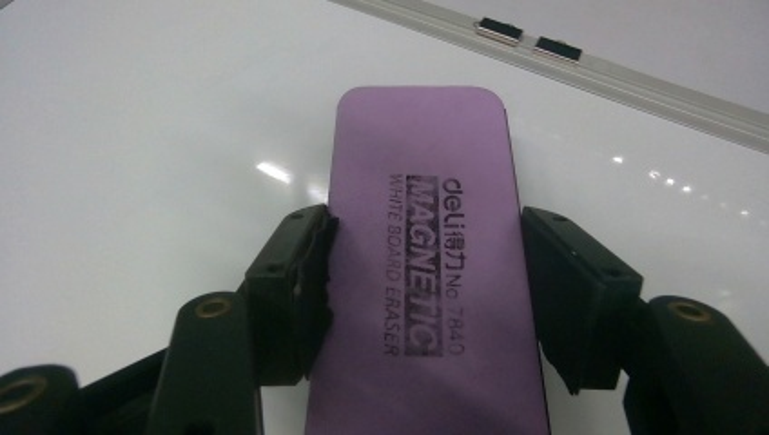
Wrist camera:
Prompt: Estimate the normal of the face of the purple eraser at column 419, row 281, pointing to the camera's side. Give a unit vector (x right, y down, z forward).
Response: [-0.01, -0.41, -0.91]

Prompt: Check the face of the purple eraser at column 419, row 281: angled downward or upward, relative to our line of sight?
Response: Up

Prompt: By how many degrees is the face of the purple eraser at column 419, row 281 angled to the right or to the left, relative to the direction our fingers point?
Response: Left by 2 deg

